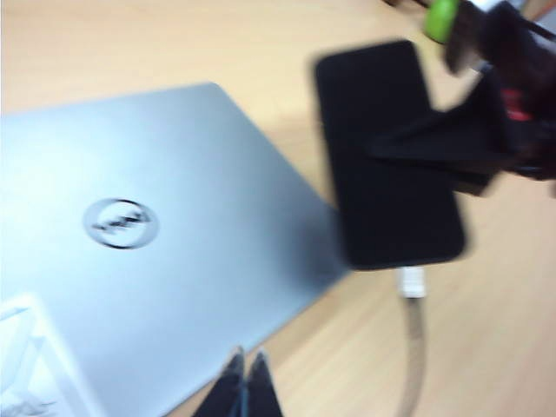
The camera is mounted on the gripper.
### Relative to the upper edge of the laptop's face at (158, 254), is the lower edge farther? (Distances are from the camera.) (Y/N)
N

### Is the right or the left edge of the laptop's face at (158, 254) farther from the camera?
the right edge

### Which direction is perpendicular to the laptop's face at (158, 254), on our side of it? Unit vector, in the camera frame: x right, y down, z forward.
[0.36, -0.59, -0.72]

